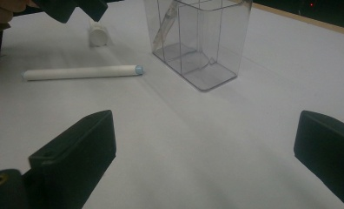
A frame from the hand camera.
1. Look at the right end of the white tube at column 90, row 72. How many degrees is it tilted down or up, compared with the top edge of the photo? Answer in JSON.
{"direction": "up", "degrees": 3}
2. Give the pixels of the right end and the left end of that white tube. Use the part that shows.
column 142, row 69 and column 22, row 75
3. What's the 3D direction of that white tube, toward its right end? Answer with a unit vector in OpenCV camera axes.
(1.00, -0.05, -0.03)
